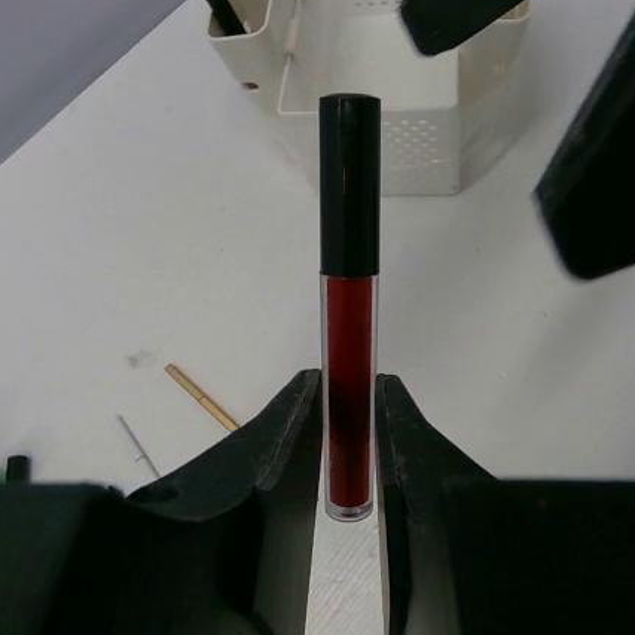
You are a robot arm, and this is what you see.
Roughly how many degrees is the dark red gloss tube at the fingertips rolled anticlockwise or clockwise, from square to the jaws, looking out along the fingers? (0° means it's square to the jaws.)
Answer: 1° clockwise
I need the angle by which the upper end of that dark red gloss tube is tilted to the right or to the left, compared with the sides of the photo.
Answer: 0°
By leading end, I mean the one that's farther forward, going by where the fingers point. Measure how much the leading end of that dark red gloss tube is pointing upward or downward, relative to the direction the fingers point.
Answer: 56° upward
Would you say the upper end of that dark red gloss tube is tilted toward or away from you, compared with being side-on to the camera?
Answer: toward me
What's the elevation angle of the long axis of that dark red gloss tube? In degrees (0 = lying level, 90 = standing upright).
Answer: 38°
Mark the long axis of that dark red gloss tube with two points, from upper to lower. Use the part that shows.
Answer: (351, 94) and (348, 519)
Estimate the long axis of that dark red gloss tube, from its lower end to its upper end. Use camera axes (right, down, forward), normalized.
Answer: (-0.01, -0.96, -0.29)
